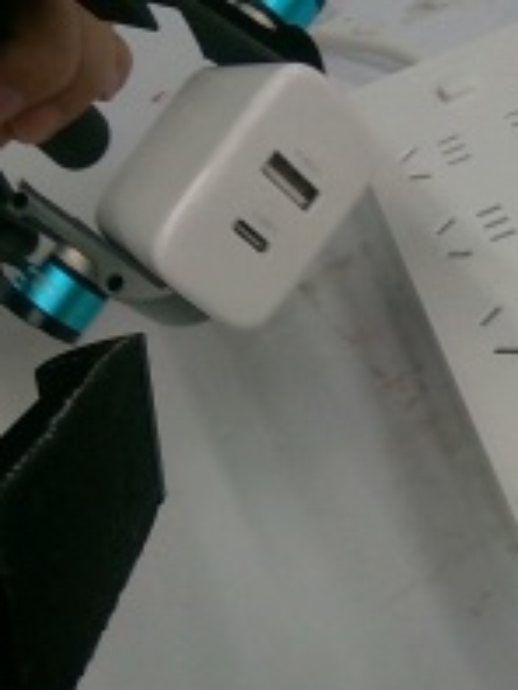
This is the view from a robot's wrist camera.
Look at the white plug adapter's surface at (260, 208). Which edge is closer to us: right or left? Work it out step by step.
Normal (right, down, forward): [0.32, 0.22, -0.92]
Result: left

